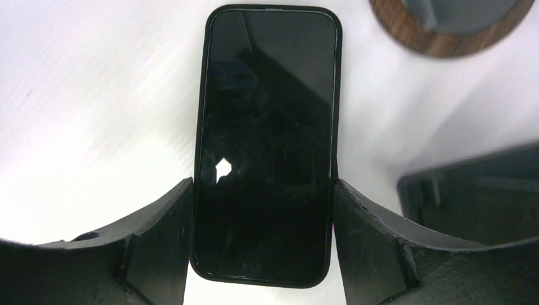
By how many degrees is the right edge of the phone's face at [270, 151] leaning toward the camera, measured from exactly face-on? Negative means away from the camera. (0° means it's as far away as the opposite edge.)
2
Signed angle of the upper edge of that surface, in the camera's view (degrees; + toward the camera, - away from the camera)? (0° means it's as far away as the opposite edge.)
-1
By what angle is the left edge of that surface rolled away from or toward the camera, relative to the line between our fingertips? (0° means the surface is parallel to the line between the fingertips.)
3° away.
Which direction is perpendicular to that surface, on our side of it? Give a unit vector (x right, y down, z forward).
(-0.04, -0.01, -1.00)
